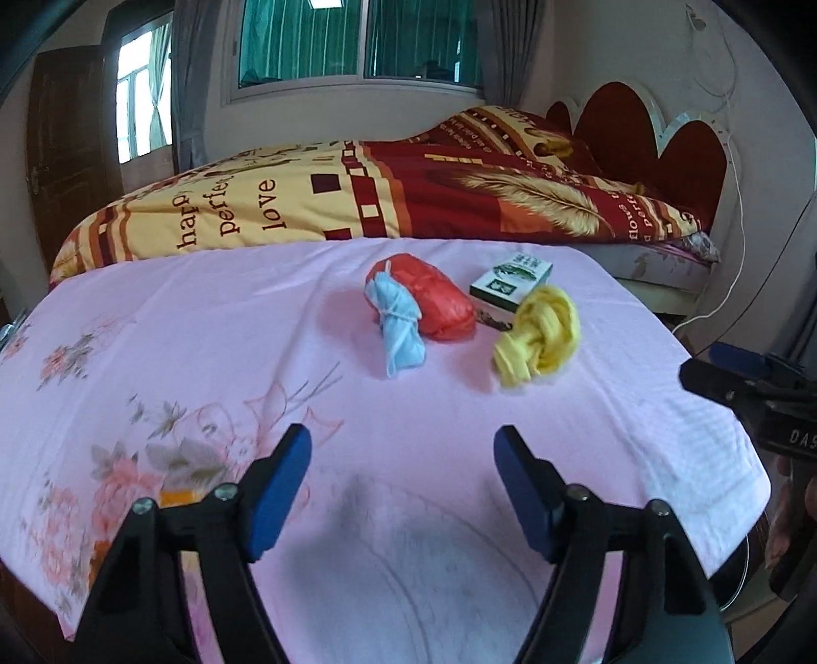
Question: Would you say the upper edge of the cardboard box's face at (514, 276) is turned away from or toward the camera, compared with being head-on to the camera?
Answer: away from the camera

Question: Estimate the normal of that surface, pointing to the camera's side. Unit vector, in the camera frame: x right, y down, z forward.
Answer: [0.00, -0.79, -0.61]

